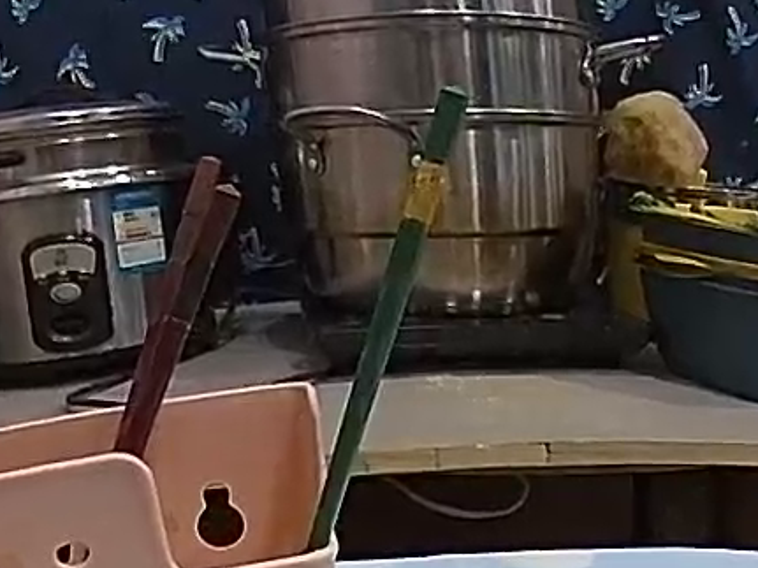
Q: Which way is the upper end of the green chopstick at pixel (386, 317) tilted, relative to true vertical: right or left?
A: right
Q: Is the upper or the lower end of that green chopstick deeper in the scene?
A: the lower end
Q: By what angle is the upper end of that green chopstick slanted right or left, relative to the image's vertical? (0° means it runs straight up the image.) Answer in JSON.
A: {"direction": "right", "degrees": 17}
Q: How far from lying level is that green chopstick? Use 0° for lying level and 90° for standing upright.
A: 70°
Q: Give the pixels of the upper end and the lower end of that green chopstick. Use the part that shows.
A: (455, 87) and (316, 551)
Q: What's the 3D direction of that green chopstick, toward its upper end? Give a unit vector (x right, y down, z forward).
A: x=0.27, y=-0.95, z=-0.17
